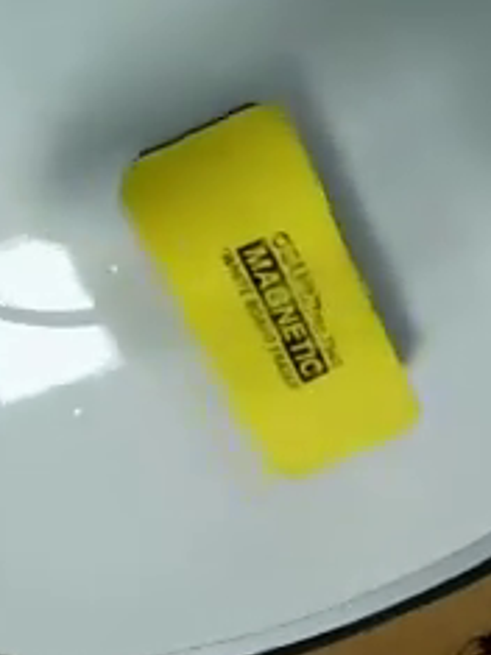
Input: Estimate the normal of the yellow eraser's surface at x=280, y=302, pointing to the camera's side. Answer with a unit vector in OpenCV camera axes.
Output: x=0.08, y=0.35, z=-0.93
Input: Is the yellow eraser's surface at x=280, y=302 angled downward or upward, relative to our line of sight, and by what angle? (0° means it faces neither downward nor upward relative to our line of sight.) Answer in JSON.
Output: {"direction": "down", "degrees": 18}
